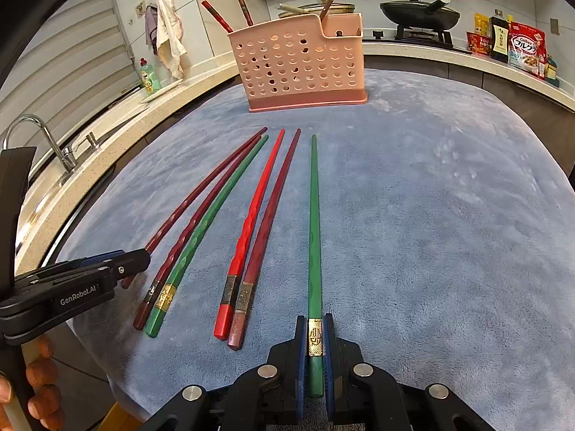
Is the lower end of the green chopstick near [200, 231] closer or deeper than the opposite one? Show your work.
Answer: Ends: lower [149, 336]; upper [267, 135]
Axis, upper to lower (right, down, forward): (-0.29, 0.71, -0.65)
Result: Closer.
